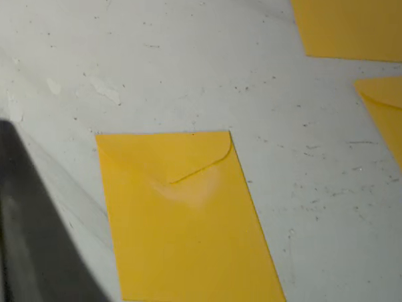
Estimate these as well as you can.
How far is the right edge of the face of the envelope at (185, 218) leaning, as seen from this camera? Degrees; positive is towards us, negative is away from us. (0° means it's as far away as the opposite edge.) -4
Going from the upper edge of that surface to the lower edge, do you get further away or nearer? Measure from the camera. Nearer
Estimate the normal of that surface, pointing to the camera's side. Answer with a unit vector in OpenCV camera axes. x=0.11, y=-0.24, z=-0.96
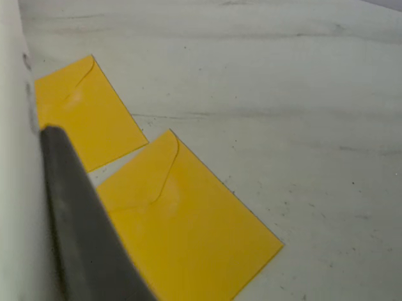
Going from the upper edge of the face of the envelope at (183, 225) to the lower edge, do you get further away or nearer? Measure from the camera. Nearer
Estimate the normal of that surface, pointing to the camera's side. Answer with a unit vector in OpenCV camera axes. x=0.09, y=-0.52, z=-0.85
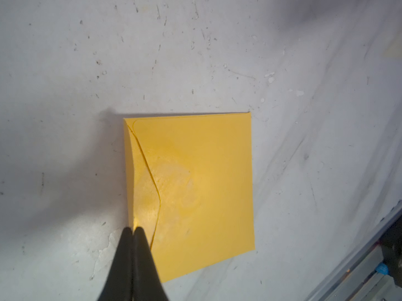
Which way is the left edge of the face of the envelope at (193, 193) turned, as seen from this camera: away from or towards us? Towards
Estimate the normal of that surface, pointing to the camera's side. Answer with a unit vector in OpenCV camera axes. x=0.61, y=0.13, z=-0.78
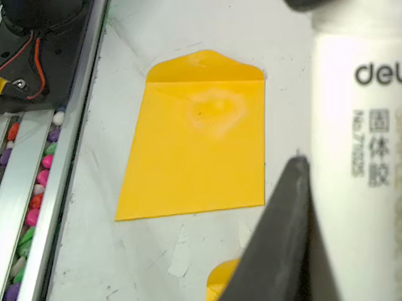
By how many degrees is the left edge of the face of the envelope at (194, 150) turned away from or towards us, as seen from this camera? 4 degrees away
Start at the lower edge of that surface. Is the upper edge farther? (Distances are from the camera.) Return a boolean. True
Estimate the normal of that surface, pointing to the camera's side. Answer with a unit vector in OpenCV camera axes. x=-0.05, y=-0.43, z=-0.90
